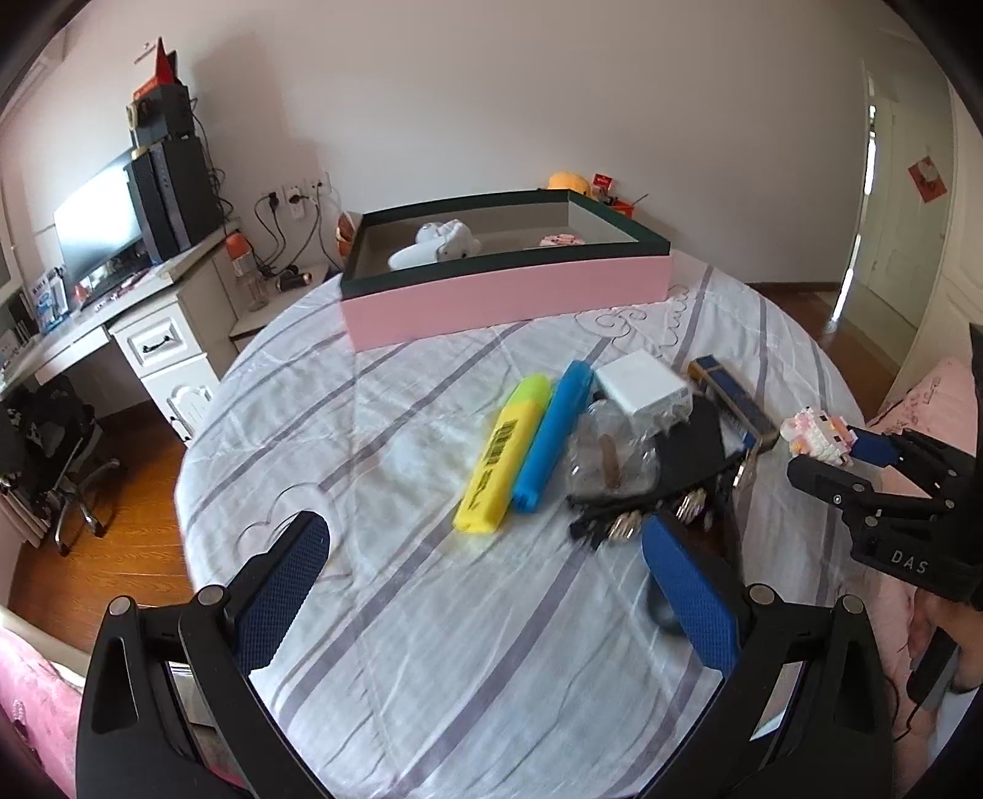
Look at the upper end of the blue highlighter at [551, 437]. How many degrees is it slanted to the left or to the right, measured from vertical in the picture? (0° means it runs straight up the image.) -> 25° right.
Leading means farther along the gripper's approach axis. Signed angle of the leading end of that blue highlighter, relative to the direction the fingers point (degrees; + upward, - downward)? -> 31
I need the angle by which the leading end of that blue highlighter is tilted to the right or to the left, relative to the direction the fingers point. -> 30° right.
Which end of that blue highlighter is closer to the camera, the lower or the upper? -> Lower.
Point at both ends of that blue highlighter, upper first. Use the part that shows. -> [585, 362] and [516, 510]
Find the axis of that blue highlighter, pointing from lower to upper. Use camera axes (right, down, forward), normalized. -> x=0.43, y=-0.64, z=0.64
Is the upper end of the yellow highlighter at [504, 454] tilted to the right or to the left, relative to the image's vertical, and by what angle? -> 24° right.
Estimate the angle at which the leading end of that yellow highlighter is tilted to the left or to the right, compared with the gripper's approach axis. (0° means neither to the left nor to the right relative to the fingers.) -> 25° right.
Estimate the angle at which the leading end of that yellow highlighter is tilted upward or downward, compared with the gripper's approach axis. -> 33° up.
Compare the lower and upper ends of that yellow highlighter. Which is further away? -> Upper.
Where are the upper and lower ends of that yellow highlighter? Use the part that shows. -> [539, 372] and [468, 535]
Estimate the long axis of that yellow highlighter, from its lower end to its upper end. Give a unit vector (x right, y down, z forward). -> x=0.35, y=-0.68, z=0.64
